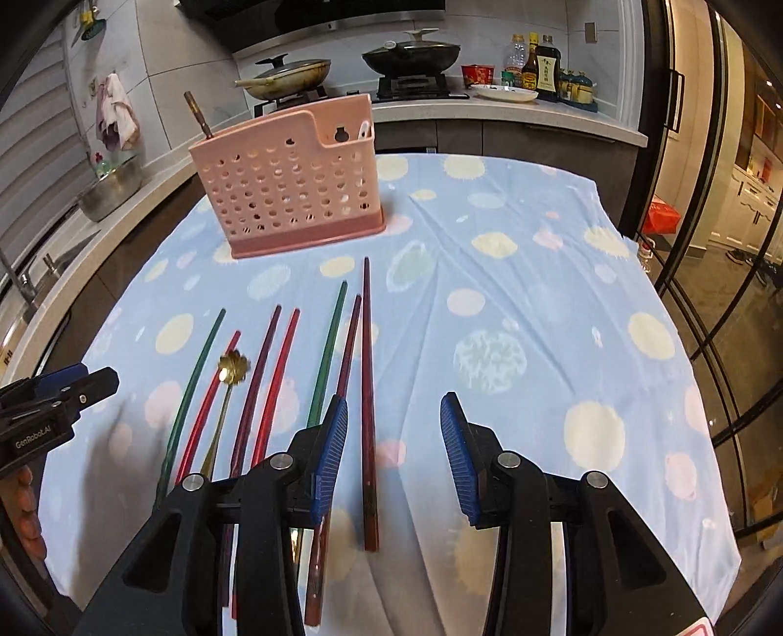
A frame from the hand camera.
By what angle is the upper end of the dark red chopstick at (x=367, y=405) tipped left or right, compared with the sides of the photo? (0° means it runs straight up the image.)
1 deg left
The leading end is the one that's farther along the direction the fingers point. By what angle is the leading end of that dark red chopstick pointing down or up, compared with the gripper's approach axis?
35 deg up
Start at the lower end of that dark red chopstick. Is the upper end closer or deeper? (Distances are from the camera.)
deeper
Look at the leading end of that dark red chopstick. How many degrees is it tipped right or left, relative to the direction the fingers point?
4 deg left
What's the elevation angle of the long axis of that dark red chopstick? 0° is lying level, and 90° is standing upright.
0 deg
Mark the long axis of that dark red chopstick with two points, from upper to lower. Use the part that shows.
(x=367, y=257) and (x=372, y=551)
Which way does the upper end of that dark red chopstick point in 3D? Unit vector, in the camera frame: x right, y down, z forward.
(-0.05, -0.74, 0.67)
